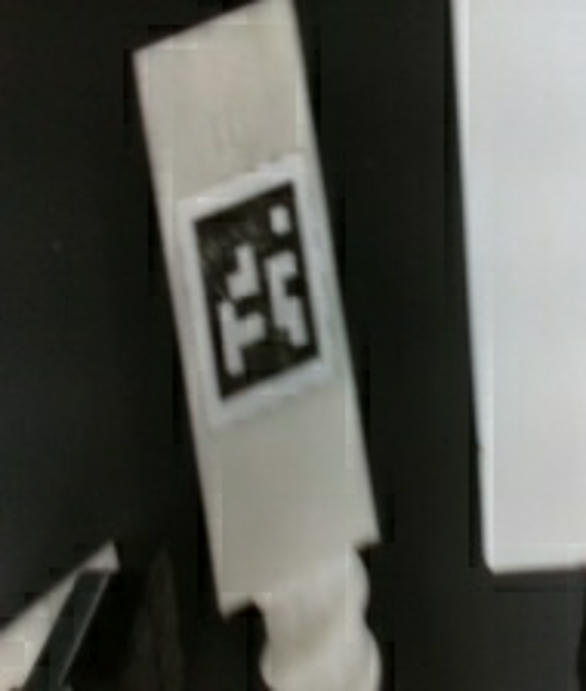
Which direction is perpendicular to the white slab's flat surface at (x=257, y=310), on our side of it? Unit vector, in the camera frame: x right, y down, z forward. x=-0.06, y=-0.05, z=-1.00
